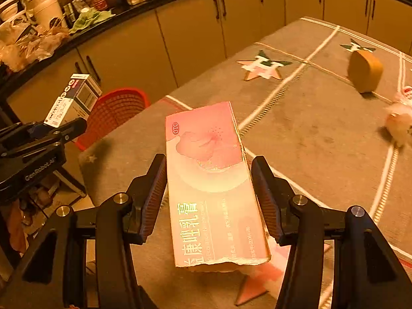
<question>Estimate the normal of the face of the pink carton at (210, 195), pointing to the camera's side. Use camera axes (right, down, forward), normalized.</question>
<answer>x=-0.14, y=-0.49, z=-0.86</answer>
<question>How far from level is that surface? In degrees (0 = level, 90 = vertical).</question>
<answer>4°.</answer>
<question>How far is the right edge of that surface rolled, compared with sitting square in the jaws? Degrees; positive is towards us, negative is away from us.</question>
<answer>8</answer>
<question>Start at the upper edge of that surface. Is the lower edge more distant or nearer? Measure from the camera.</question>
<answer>Nearer.</answer>
